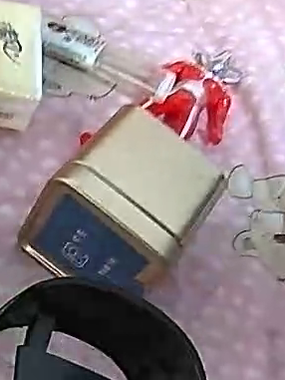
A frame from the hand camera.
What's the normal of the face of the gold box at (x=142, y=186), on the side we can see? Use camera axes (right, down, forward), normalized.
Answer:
[0.45, -0.53, -0.72]
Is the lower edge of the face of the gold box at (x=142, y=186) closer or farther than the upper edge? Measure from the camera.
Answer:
closer
